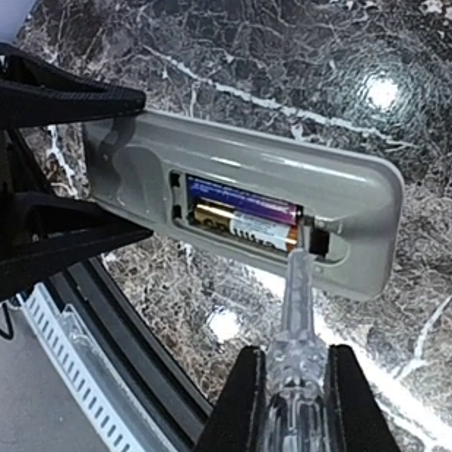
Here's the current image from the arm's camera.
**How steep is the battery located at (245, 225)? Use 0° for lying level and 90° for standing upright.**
8 degrees

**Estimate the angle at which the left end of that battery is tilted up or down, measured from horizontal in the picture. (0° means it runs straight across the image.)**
18 degrees up

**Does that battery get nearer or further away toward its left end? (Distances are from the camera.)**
further away

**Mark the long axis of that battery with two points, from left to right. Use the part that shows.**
(193, 207) and (297, 242)

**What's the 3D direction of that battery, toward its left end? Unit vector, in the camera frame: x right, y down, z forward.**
[-0.84, -0.29, 0.46]

